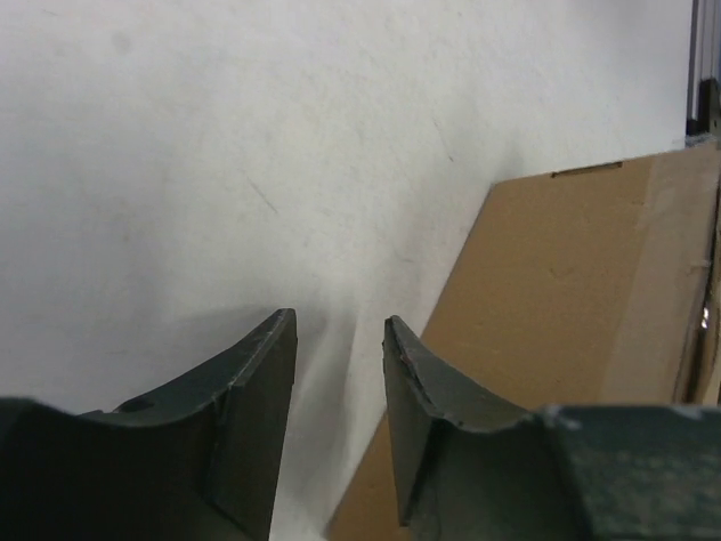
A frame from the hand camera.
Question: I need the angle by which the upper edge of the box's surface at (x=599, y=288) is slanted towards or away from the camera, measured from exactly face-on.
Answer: away by 36 degrees

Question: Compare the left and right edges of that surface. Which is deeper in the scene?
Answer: left

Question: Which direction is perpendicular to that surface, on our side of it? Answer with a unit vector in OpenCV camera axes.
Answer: (-0.61, -0.59, -0.53)

